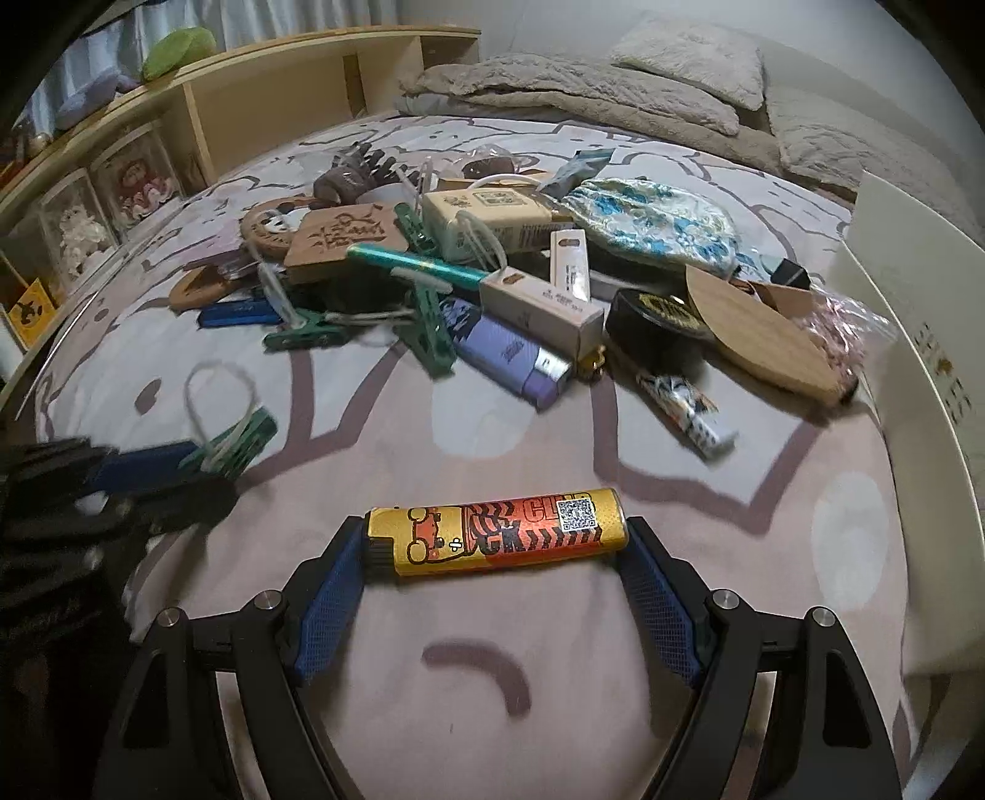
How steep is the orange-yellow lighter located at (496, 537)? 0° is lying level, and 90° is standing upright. 1°
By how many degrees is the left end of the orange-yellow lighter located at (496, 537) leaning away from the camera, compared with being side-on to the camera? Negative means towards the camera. -2
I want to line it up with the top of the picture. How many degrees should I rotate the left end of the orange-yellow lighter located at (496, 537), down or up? turn it 8° up
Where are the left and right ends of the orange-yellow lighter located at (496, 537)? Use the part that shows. (366, 551) and (625, 514)
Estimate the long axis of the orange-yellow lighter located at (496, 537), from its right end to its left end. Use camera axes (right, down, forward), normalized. x=-0.99, y=0.13, z=-0.06
